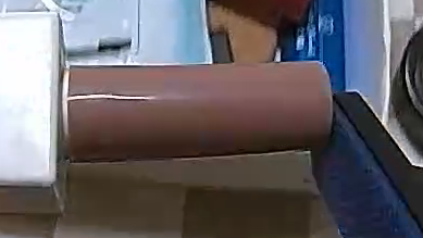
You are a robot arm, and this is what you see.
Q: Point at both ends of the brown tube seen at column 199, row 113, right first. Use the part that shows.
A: column 331, row 100 and column 66, row 121
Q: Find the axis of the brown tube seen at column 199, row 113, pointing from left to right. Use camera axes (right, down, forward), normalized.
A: x=0.98, y=-0.07, z=0.19
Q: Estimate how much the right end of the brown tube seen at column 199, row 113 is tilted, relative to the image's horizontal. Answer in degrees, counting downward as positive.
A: -5
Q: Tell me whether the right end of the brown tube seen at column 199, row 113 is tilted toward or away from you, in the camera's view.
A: away
